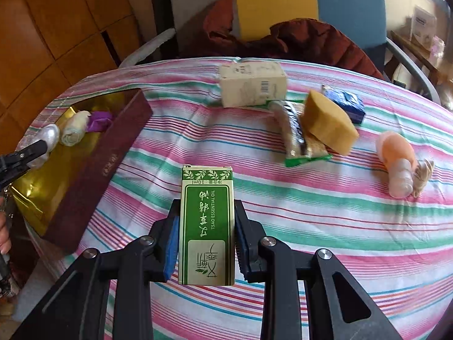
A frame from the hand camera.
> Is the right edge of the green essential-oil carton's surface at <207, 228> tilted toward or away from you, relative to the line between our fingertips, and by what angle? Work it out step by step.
Normal (right, down, forward): (0.06, -0.39, -0.92)
Line between the fingertips: (0.99, 0.00, 0.11)
Result: 3° toward
